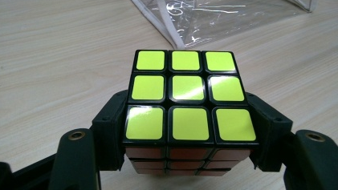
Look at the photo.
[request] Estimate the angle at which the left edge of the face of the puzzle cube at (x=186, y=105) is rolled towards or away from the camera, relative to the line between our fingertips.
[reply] towards the camera by 1°
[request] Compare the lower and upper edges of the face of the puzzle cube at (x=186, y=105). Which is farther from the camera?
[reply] the upper edge
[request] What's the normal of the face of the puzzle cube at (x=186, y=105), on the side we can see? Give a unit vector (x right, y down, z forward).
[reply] (0.02, -0.59, -0.81)
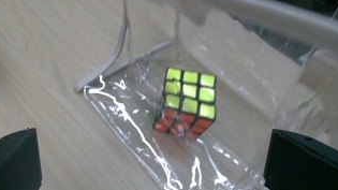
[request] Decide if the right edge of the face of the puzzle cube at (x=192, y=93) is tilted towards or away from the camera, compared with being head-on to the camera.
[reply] away from the camera
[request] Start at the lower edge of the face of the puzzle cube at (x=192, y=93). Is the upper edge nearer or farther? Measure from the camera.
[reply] farther
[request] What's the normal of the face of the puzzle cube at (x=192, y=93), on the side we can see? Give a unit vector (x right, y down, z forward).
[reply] (0.14, -0.55, -0.82)
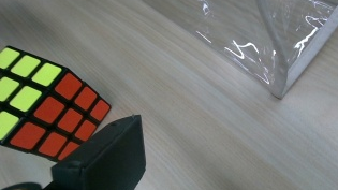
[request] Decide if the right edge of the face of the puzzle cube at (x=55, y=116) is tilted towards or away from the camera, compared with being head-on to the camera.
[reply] away from the camera
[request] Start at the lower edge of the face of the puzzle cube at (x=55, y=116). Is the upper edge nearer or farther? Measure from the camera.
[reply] nearer
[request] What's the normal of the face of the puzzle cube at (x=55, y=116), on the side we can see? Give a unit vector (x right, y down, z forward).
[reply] (0.83, 0.30, -0.47)
